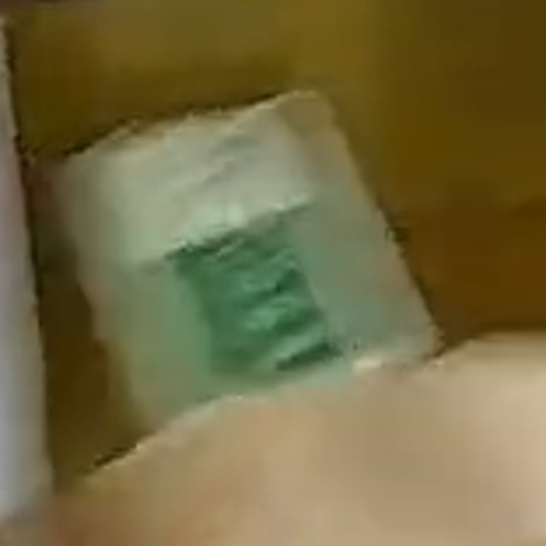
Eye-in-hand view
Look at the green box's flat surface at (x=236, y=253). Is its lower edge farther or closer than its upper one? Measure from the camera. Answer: closer
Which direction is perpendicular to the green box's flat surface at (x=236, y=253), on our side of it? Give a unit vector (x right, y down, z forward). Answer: x=-0.07, y=-0.75, z=-0.66
